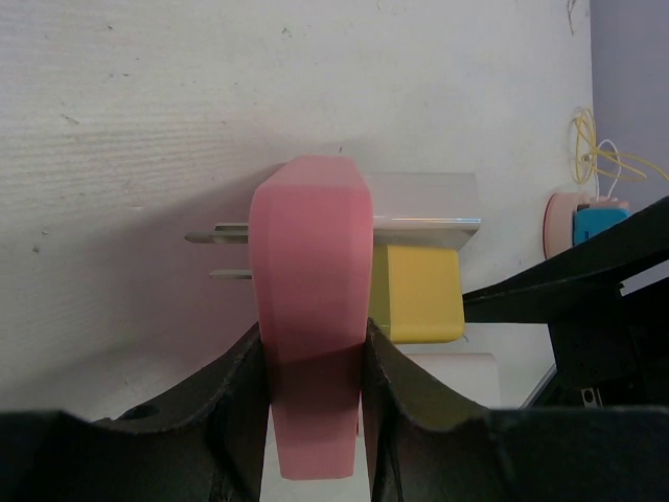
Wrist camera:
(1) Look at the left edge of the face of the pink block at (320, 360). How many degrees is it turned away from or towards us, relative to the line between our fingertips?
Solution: 2 degrees towards
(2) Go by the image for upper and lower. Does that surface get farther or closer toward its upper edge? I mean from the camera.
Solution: closer
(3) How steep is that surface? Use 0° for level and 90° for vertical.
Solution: 50 degrees
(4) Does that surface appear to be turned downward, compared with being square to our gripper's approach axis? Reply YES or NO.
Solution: NO
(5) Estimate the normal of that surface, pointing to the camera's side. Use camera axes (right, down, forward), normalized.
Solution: [0.03, 0.56, -0.83]
